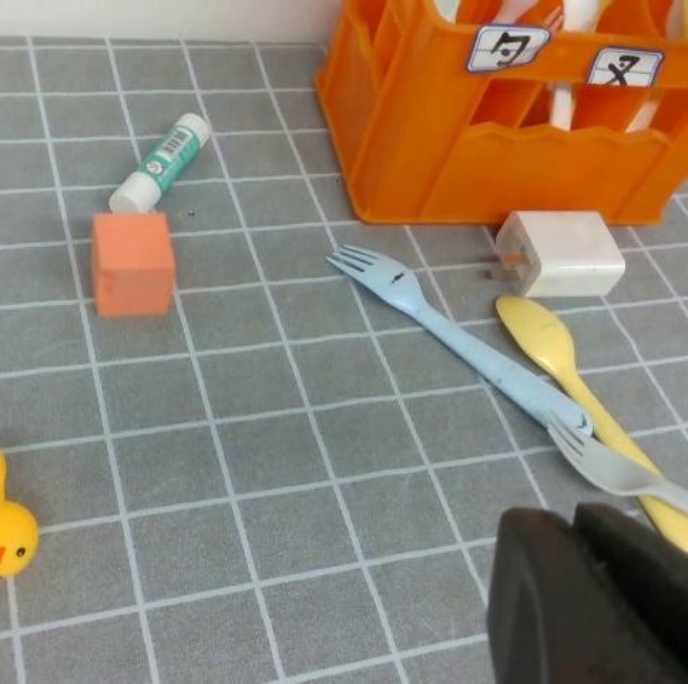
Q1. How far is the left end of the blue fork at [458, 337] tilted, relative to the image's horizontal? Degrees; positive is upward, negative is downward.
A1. 38

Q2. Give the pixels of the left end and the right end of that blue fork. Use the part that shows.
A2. [339, 243] and [586, 438]

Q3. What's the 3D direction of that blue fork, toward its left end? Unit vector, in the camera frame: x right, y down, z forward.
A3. x=-0.75, y=-0.63, z=0.20

